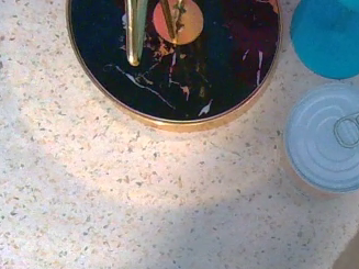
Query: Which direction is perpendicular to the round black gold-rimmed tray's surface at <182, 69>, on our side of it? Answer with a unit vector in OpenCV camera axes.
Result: (-0.12, -0.24, -0.96)
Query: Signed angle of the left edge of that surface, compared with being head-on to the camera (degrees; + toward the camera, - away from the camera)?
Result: -6
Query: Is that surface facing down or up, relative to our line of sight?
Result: up
